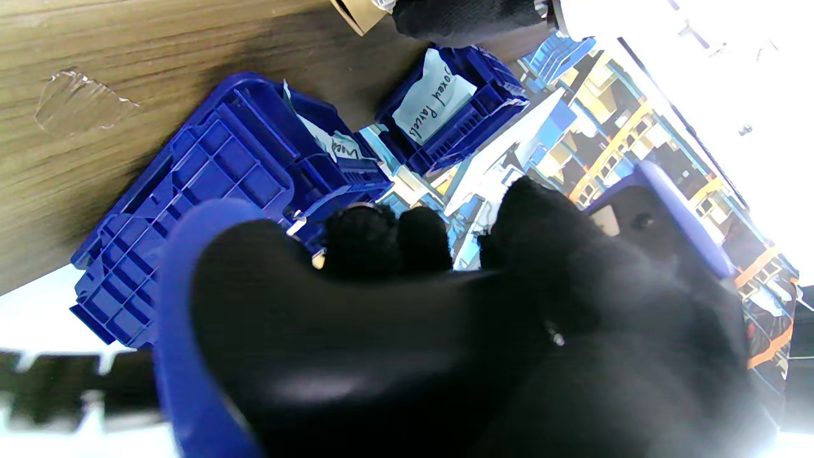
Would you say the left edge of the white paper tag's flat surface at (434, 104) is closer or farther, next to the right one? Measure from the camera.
Farther.

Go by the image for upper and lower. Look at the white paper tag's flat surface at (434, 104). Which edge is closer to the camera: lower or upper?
Upper.

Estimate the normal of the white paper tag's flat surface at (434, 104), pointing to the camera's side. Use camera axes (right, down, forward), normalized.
x=-0.39, y=0.46, z=-0.80

